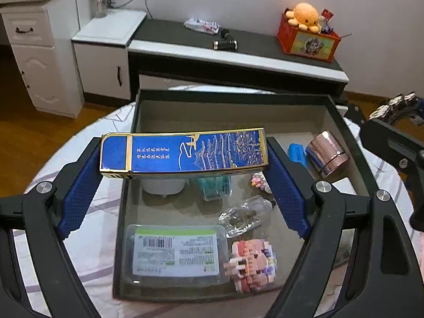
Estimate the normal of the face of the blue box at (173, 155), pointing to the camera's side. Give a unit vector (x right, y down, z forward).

(0.11, -0.28, -0.95)

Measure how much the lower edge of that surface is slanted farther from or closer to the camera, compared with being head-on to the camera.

Closer to the camera by 17 degrees

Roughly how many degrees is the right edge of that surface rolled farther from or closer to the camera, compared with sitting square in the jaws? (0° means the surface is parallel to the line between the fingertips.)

Closer to the camera by 1 degree

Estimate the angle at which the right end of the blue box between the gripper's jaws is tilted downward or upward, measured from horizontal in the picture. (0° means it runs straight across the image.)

Upward by 2 degrees

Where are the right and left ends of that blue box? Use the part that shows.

(267, 147) and (97, 154)

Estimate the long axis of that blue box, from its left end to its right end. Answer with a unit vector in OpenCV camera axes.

(0.99, -0.06, 0.14)

